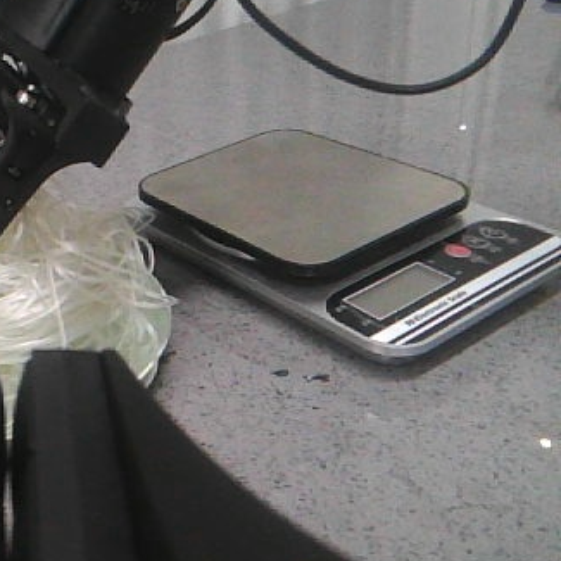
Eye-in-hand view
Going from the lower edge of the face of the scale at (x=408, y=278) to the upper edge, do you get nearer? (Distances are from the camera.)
No
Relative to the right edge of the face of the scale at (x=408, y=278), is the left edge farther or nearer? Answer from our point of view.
Nearer
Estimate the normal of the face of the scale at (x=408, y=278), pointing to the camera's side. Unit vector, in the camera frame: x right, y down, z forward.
(0.11, -0.80, -0.58)
